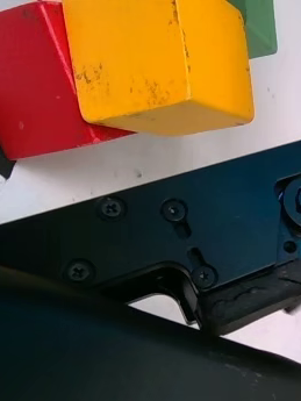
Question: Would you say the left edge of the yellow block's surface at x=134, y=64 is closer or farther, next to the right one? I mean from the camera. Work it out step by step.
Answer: Normal (right, down, forward): x=-0.64, y=0.08, z=-0.77
Result: Farther.

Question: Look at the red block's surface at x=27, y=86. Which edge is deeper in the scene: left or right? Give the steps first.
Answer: Normal (right, down, forward): x=-0.58, y=0.28, z=-0.76
Result: The left edge.

